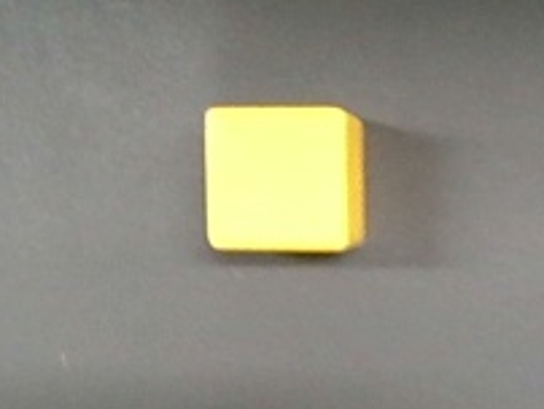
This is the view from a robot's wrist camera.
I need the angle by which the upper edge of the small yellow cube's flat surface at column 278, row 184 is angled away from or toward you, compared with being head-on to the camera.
Away by 3 deg
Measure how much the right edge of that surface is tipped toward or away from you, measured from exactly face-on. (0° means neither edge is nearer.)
Toward by 9 deg
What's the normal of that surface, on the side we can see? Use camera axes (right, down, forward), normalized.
(-0.17, -0.03, -0.99)
